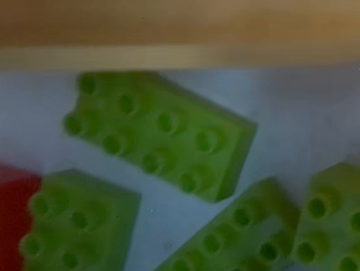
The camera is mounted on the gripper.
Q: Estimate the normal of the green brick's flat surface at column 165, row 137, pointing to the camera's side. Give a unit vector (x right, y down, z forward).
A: x=-0.69, y=0.20, z=-0.69
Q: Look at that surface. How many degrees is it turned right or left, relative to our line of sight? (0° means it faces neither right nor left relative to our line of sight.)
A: 46 degrees left
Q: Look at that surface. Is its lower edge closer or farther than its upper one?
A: farther
